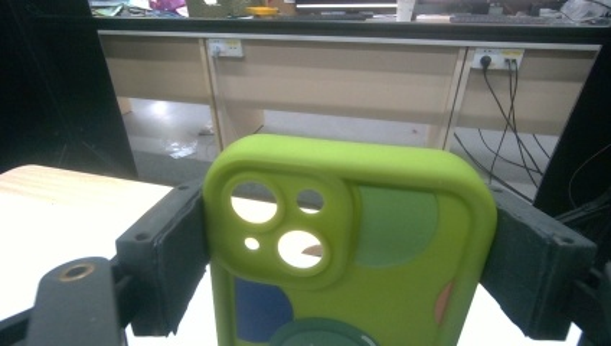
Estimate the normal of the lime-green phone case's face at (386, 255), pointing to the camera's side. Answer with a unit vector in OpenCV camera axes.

[-0.11, 0.28, -0.95]

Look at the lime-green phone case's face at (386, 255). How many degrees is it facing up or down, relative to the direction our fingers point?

Up by 1°

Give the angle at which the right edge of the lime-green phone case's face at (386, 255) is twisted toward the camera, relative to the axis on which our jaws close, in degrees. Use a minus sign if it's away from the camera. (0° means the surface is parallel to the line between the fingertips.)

7

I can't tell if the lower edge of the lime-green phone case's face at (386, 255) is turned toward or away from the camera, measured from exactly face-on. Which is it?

Away

